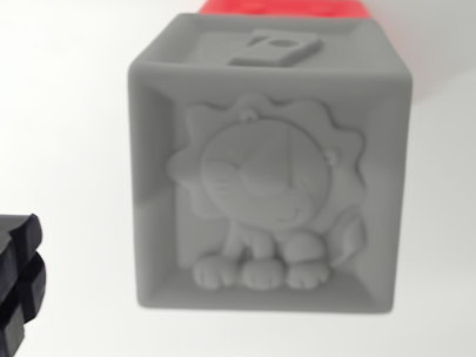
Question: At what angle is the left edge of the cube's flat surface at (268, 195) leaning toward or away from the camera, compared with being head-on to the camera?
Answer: 3° away

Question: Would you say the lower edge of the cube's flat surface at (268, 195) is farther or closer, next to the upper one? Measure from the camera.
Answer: farther

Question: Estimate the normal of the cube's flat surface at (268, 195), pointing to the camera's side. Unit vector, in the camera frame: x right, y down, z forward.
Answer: (-0.10, 0.43, -0.90)

